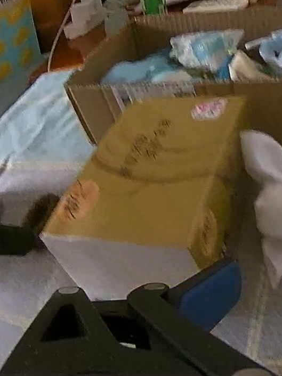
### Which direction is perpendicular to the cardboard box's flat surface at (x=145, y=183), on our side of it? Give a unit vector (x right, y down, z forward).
x=-0.33, y=-0.71, z=-0.62

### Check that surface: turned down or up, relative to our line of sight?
Up

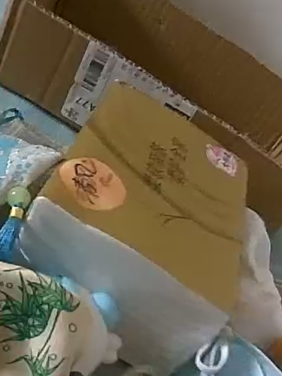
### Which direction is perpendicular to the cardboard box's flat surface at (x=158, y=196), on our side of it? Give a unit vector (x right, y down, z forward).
x=0.49, y=-0.67, z=-0.56

